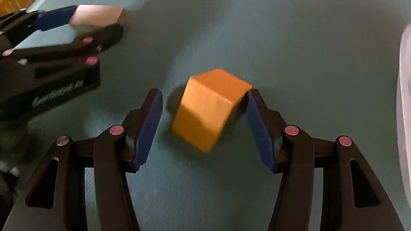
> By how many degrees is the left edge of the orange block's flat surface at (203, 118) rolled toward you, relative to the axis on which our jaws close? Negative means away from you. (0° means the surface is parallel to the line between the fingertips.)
-29
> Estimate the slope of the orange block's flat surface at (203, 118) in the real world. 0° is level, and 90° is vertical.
45°
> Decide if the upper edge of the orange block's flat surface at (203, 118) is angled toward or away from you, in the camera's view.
Toward
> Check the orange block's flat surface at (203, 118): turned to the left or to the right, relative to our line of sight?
Left
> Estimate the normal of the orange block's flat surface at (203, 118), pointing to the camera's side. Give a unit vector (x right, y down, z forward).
[-0.48, 0.34, -0.81]
